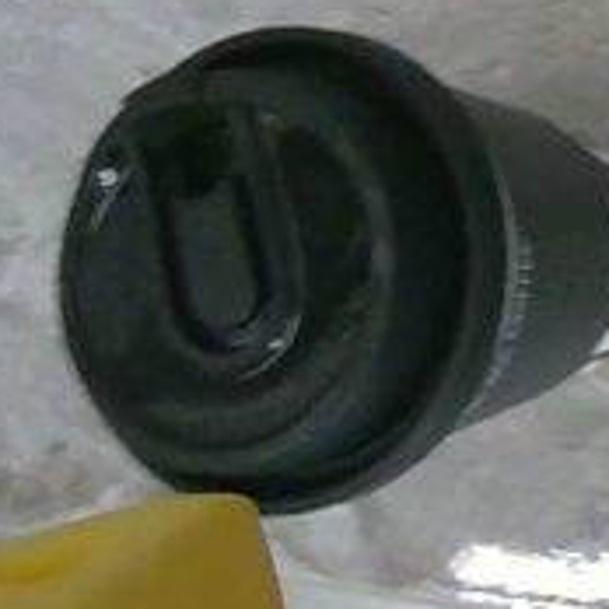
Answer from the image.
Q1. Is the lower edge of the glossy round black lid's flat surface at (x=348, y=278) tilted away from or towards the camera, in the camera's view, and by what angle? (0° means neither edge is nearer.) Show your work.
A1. Normal (right, down, forward): x=-0.58, y=0.07, z=-0.81
Result: 4 degrees away from the camera

